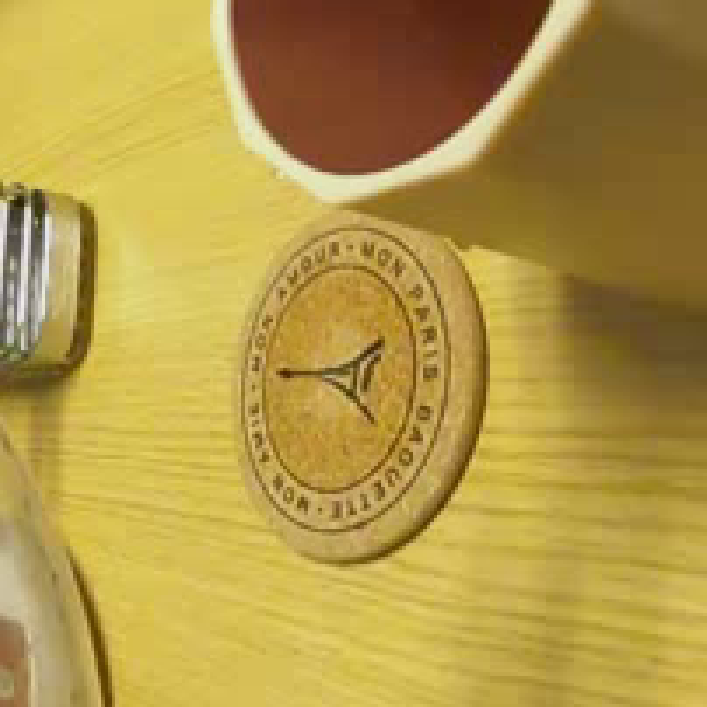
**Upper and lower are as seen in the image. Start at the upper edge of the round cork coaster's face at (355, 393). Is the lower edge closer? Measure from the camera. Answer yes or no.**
Yes

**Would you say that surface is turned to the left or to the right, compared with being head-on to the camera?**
To the left

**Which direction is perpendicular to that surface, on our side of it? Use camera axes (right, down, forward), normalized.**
x=-0.73, y=-0.15, z=-0.67

